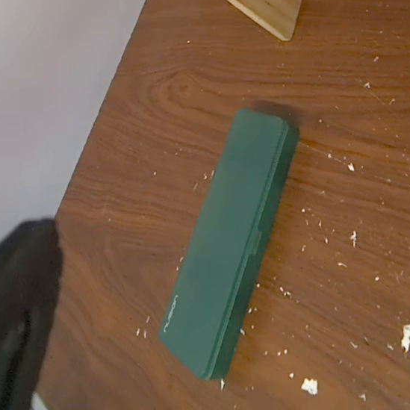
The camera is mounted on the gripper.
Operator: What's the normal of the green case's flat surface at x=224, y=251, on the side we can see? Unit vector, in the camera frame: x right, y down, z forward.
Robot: (-0.72, -0.28, -0.63)
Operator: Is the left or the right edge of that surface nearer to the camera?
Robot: Right
